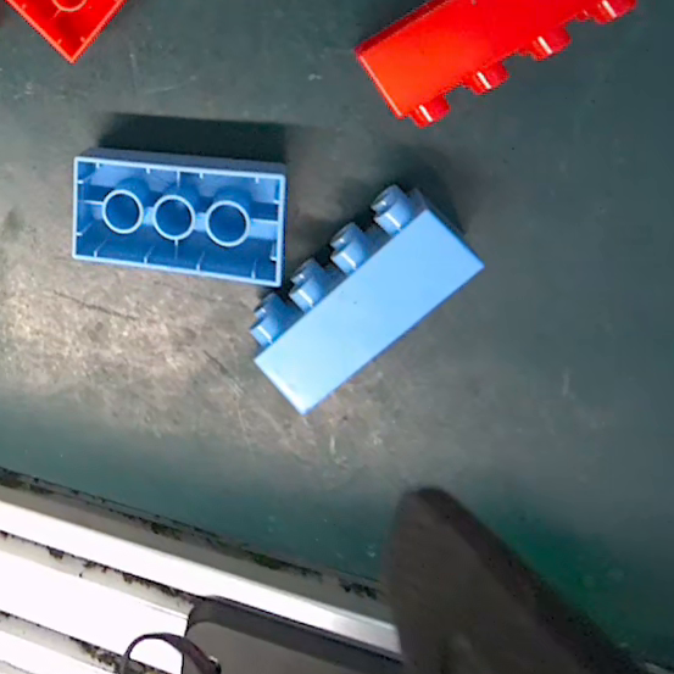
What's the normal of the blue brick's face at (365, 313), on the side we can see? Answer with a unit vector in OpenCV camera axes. (0.02, 0.32, -0.95)
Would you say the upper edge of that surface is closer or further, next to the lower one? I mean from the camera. closer
